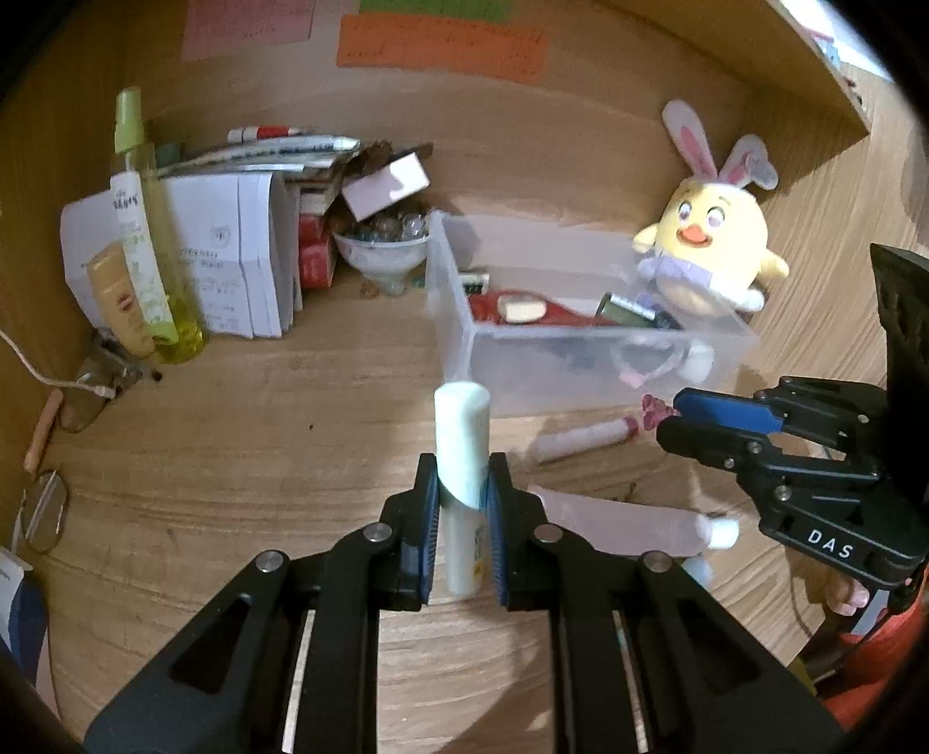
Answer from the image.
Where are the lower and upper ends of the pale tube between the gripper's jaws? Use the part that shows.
x=463, y=595 and x=463, y=381

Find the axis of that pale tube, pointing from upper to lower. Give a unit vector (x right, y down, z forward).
[0.00, 0.92, 0.39]

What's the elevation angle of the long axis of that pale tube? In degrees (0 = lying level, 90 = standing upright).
67°

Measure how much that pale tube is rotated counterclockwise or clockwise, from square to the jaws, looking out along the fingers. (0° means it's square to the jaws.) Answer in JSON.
{"direction": "none", "degrees": 0}

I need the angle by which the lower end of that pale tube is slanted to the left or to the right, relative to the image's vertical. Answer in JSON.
{"direction": "none", "degrees": 0}

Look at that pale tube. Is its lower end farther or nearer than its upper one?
farther

